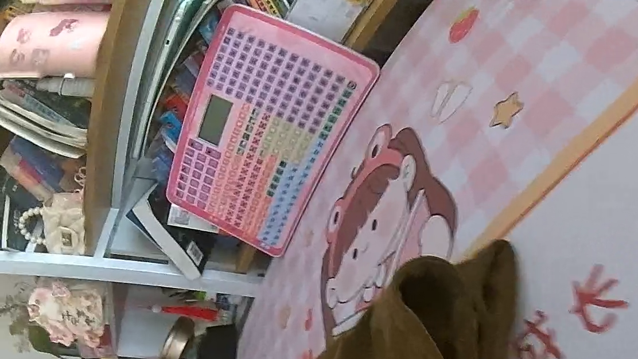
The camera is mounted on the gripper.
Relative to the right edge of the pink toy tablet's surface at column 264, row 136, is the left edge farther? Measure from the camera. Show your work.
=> Normal (right, down, forward): [-0.35, 0.37, -0.86]
Result: yes
